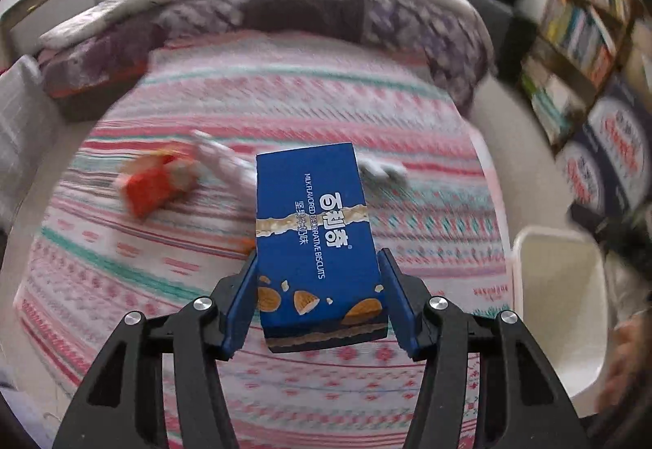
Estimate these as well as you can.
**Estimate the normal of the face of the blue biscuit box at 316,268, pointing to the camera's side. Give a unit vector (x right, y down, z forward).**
[-0.01, -0.39, -0.92]

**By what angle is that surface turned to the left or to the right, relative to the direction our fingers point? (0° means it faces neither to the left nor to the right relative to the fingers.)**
3° left.

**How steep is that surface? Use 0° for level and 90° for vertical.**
4°.

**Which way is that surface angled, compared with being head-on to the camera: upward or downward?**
Up.

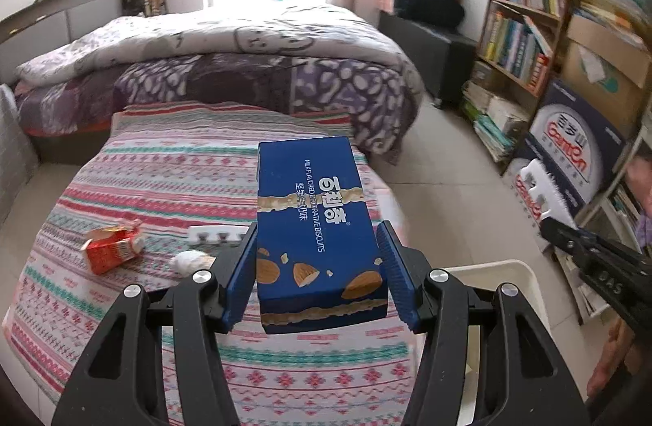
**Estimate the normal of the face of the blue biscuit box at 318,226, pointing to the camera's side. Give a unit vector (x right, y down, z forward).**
[0.02, -0.48, -0.88]

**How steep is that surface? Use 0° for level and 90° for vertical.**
9°.

